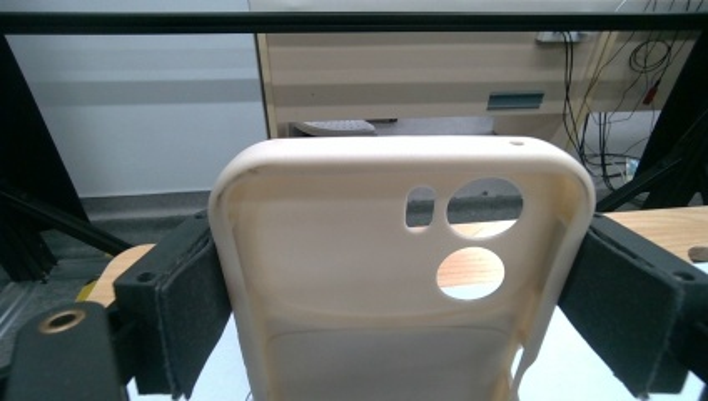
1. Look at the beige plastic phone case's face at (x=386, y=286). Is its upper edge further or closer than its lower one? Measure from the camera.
Closer
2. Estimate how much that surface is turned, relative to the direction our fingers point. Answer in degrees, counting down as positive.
11
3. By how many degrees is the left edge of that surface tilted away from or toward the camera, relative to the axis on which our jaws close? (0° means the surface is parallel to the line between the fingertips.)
Toward the camera by 4°
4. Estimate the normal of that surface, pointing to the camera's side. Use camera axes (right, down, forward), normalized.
x=0.06, y=0.49, z=-0.87
